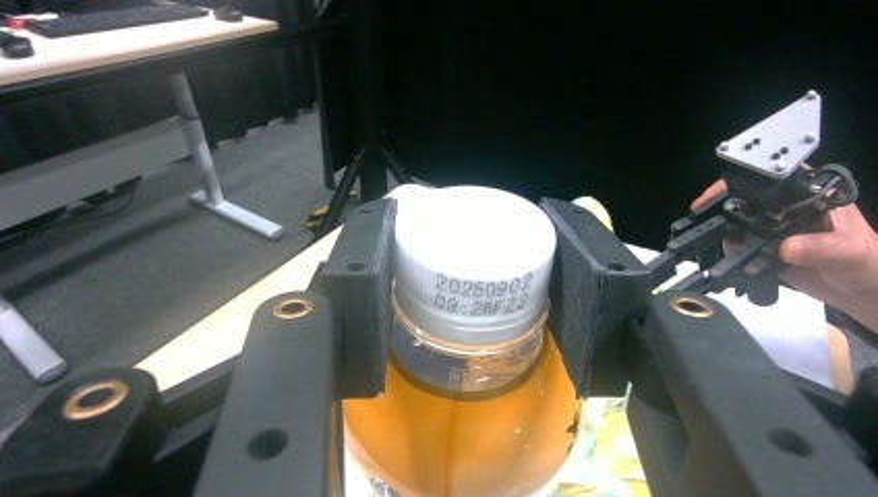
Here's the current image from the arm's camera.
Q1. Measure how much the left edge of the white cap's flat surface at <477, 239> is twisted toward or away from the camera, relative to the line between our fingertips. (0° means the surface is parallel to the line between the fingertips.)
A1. Toward the camera by 1 deg

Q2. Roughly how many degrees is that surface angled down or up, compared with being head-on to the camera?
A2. Up by 53 deg

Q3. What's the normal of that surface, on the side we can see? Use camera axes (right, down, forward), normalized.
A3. [0.02, -0.79, -0.62]

